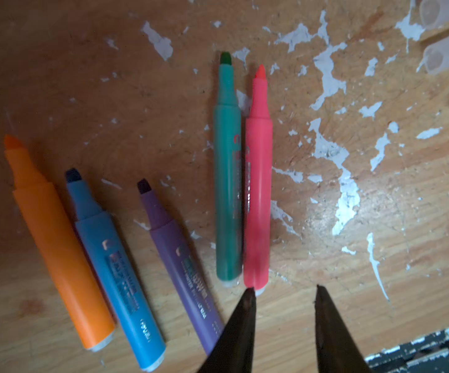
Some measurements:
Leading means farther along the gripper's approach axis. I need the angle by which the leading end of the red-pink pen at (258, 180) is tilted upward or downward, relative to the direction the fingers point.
Upward by 72 deg.
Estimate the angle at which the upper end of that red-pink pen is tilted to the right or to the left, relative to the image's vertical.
To the right by 1 deg.
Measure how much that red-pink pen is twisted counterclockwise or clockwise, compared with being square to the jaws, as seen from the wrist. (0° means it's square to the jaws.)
Clockwise by 2 deg.
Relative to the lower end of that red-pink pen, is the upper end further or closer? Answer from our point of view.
Closer.
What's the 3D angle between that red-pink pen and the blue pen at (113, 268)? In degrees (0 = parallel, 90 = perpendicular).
19 deg.
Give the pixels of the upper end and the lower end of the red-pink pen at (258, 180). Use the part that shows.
(260, 65) and (256, 295)
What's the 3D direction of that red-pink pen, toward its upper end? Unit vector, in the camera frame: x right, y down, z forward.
(-0.01, -0.98, -0.19)
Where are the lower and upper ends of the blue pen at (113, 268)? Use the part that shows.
(156, 368) and (70, 169)
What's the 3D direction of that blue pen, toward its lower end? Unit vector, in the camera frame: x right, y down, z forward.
(0.32, 0.94, 0.11)
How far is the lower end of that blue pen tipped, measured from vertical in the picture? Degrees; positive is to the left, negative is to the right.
-23
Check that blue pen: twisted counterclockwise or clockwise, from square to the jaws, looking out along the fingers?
Counterclockwise.
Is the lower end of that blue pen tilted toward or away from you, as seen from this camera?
Away from me.
